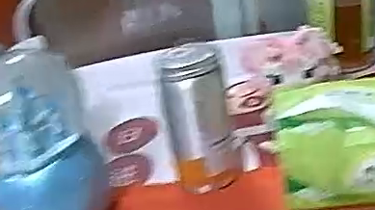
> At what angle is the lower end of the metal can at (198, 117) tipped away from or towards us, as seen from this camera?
away from us by 20°
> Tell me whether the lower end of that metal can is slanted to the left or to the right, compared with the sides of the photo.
to the right
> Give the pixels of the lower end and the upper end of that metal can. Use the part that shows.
(211, 190) and (187, 44)
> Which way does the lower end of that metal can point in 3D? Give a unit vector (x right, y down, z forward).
x=0.18, y=0.93, z=0.32
